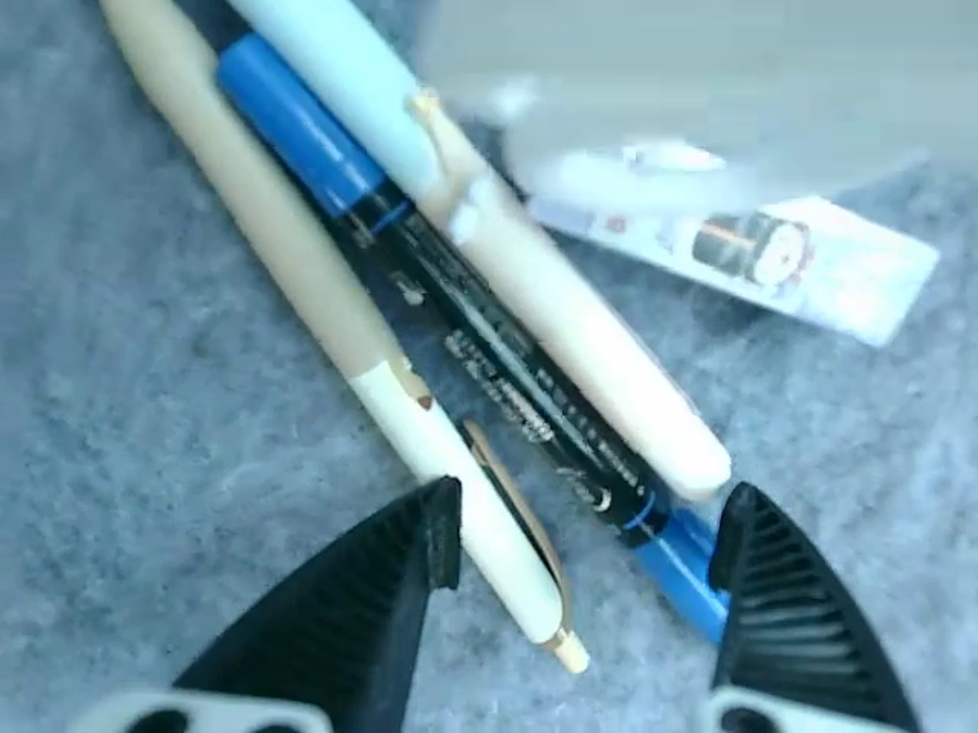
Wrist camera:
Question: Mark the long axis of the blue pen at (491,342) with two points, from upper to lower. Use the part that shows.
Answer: (228,49) and (741,620)

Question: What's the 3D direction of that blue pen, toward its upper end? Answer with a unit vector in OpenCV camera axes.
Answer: (-0.65, -0.71, -0.28)

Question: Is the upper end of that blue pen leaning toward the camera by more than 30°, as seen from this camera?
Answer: nope

